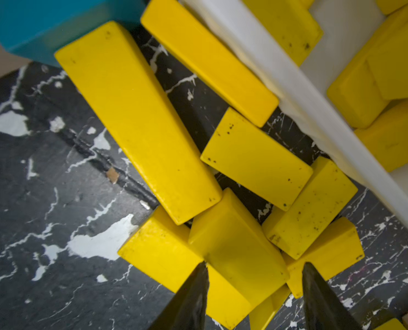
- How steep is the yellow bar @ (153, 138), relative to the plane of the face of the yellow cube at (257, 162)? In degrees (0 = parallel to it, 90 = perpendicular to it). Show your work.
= Ends: upper (81, 30); lower (202, 213)
Axis, lower to upper (right, down, forward): [-0.52, -0.84, -0.17]
Other normal: [-0.11, 0.28, -0.95]
Result: 1 degree.
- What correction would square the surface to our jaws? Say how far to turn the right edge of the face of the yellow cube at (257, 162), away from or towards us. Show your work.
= Normal (right, down, forward): [-0.11, 0.28, -0.95]
Line between the fingertips: [0.96, 0.01, -0.28]
Result: Turn it 9 degrees towards us.
